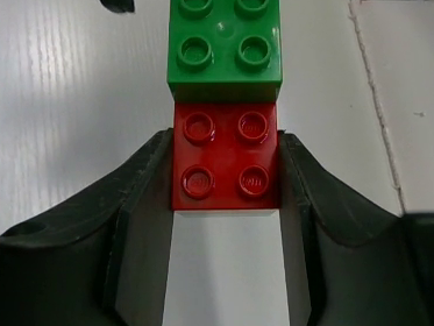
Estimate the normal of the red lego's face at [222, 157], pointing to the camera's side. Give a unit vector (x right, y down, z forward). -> [-0.03, -0.06, -1.00]
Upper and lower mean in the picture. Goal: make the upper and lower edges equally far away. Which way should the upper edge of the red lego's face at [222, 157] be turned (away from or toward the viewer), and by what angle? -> turn it 4 degrees toward the viewer
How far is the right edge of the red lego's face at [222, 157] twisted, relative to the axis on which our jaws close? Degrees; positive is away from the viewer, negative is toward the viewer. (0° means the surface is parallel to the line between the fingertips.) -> 2
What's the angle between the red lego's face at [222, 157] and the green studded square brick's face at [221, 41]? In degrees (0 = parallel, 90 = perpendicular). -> 5 degrees
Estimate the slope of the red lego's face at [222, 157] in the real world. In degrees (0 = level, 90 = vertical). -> 18 degrees
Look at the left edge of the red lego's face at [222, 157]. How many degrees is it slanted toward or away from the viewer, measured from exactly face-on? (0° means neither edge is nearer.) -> 1 degree away
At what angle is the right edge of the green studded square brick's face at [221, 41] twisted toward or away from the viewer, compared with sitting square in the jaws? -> 2 degrees away
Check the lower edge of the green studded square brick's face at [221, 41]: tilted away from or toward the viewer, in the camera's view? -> toward
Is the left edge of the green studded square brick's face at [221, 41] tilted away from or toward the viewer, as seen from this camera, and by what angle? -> 2 degrees away
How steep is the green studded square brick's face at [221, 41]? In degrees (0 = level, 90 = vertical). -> 17 degrees
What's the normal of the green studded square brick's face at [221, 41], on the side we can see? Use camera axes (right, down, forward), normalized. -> [-0.04, -0.15, -0.99]
